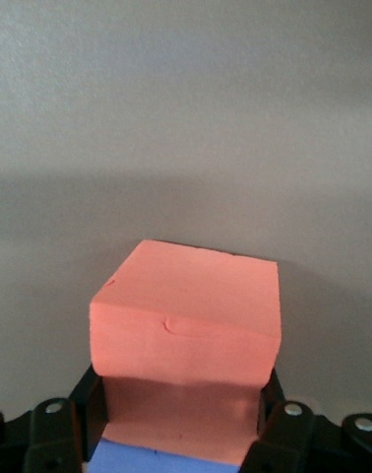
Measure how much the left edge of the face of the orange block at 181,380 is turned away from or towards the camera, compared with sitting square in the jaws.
away by 5 deg
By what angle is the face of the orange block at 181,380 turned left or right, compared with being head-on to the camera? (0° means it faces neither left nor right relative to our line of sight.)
left by 10 deg
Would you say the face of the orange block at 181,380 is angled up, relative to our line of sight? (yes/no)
no
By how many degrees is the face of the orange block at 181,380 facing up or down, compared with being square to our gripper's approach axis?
down by 17 deg
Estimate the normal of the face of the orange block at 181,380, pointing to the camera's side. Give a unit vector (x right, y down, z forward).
x=-0.13, y=0.37, z=-0.92
